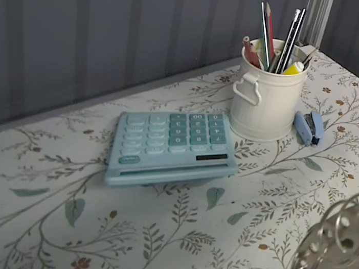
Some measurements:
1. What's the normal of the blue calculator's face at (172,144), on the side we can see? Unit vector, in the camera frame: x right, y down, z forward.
(0.08, -0.82, -0.57)
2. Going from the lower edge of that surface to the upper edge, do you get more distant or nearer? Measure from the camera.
more distant
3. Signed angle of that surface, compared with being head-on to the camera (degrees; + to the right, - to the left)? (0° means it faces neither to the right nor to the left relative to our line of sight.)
7
